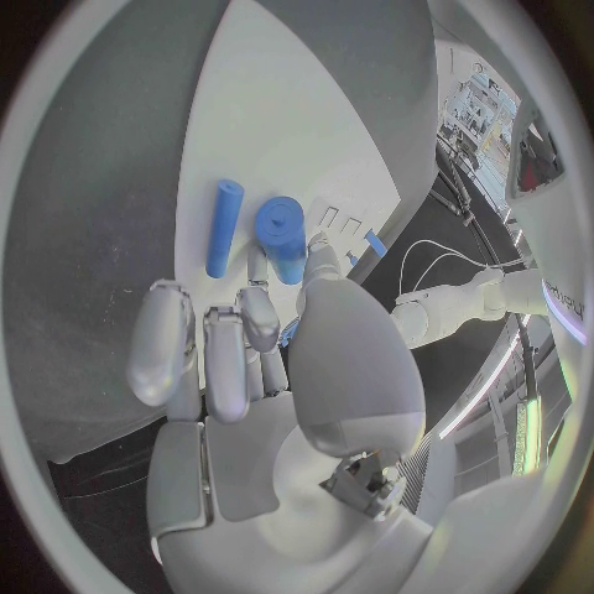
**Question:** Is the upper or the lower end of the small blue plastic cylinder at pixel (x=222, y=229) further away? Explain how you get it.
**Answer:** Ends: upper (x=233, y=181); lower (x=214, y=277)
Axis, lower to upper (right, down, forward): (0.47, -0.62, -0.63)
Result: Lower.

